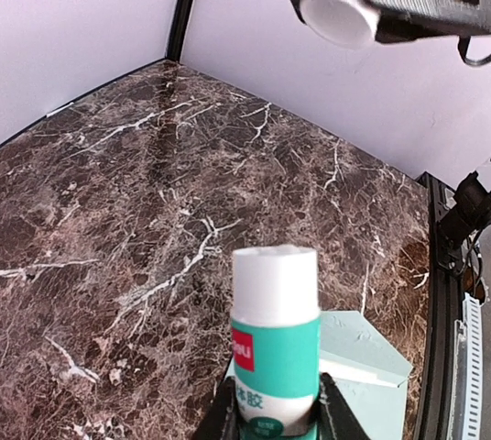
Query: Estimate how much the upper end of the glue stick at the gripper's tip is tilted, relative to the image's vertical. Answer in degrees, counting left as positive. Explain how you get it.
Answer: Ends: upper (275, 245); lower (277, 438)
Result: 1
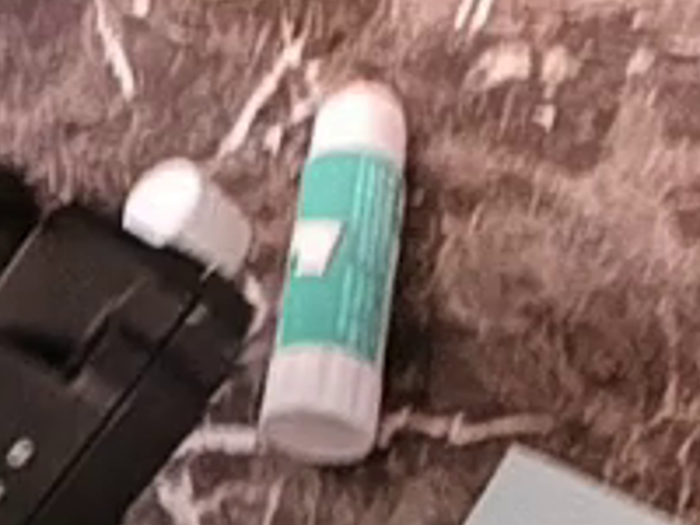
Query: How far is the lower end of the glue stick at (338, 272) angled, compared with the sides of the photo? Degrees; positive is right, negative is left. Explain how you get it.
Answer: Ends: lower (309, 461); upper (363, 82)
Result: -8
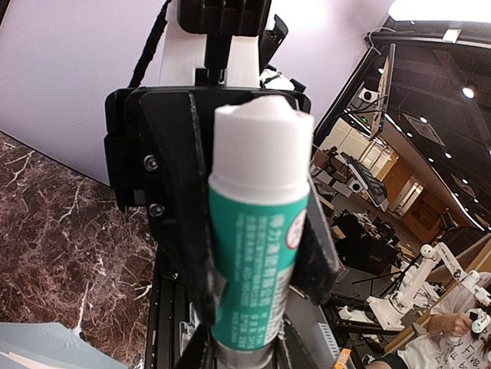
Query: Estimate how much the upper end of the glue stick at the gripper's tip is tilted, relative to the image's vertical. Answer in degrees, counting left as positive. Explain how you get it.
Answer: Ends: upper (266, 95); lower (241, 368)
Result: -5
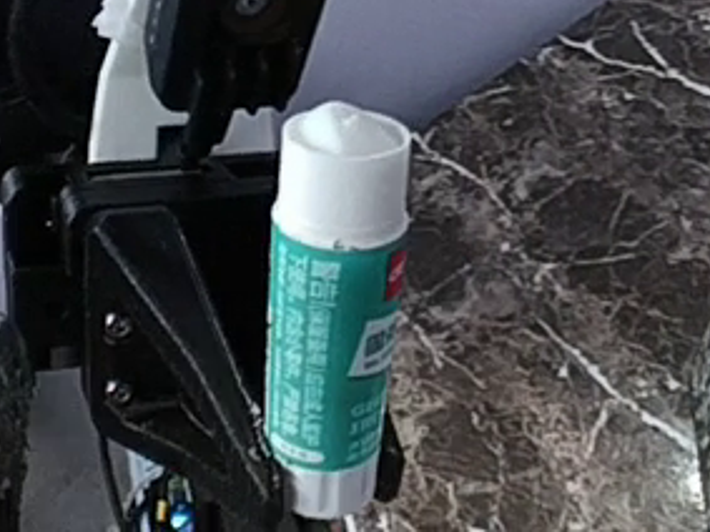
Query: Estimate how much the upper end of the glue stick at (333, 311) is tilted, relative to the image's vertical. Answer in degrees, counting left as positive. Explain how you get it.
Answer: Ends: upper (353, 105); lower (313, 518)
Result: -6
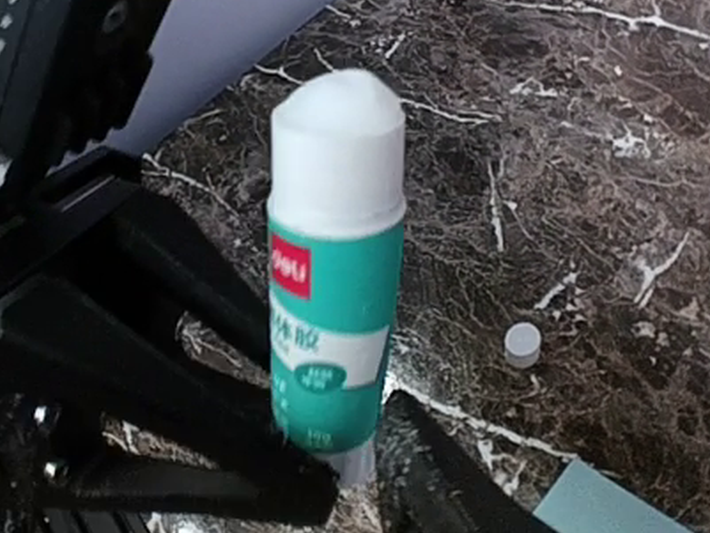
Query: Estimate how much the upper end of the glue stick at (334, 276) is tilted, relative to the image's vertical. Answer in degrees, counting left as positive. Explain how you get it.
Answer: Ends: upper (340, 69); lower (317, 482)
Result: -3
